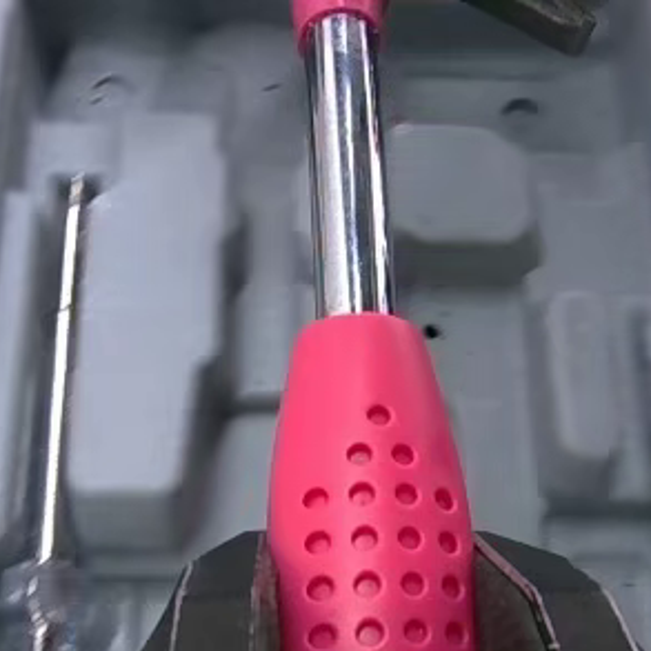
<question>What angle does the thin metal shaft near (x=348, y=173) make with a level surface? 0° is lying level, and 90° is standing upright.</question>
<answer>4 degrees.</answer>
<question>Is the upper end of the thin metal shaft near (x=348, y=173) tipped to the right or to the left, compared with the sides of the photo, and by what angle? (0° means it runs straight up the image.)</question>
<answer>3 degrees to the left.</answer>
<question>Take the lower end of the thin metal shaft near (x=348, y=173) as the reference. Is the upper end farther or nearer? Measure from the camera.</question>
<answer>Farther.</answer>
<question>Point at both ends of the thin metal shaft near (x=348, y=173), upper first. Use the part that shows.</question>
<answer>(x=340, y=14) and (x=355, y=314)</answer>
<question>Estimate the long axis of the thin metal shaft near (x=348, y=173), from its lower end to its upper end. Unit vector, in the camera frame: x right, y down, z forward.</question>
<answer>x=-0.04, y=-0.89, z=0.45</answer>
